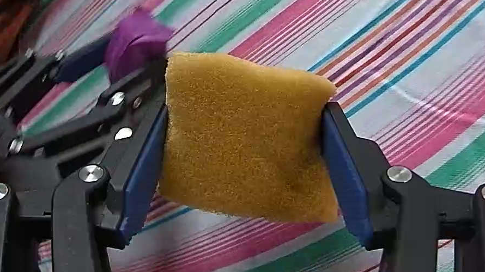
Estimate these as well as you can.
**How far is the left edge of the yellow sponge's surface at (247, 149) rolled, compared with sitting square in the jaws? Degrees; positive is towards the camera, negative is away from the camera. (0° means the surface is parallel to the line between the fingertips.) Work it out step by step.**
Normal (right, down, forward): (0.01, 0.22, -0.98)
Line between the fingertips: (1.00, 0.00, 0.00)
Result: 0

